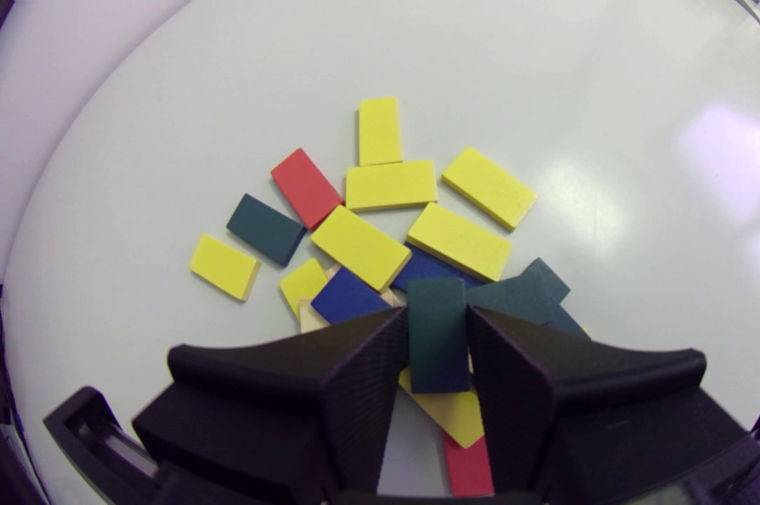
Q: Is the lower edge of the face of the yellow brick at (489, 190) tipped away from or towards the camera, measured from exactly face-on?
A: towards the camera
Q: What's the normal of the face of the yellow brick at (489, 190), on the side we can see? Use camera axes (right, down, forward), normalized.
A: x=-0.16, y=-0.20, z=-0.97
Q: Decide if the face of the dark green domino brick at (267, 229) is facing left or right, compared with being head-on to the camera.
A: left
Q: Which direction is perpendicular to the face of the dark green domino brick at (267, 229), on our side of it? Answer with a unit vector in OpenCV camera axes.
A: x=-0.16, y=-0.22, z=-0.96
